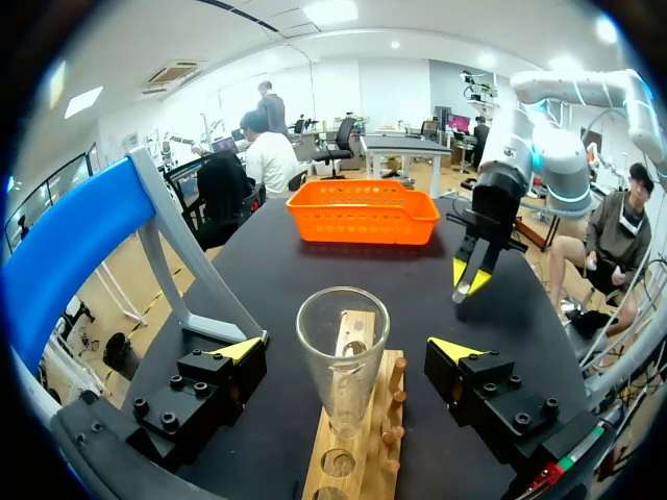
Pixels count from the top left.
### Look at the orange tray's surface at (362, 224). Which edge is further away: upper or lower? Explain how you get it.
Normal (right, down, forward): [-0.18, 0.69, -0.70]
Result: lower

